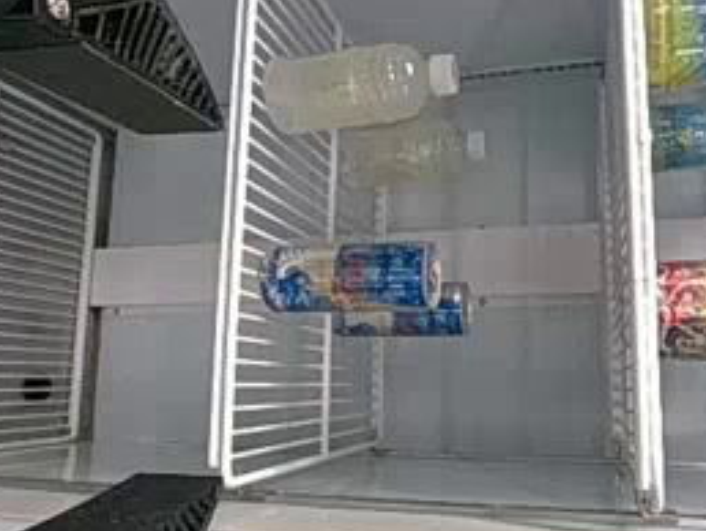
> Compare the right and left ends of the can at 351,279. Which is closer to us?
The right end.
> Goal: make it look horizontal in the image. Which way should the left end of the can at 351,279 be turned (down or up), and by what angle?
Turn it up by 3 degrees.
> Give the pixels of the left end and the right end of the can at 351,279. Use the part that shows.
262,283 and 437,274
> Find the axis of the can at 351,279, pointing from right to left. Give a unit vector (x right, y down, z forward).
[-0.95, 0.06, 0.29]
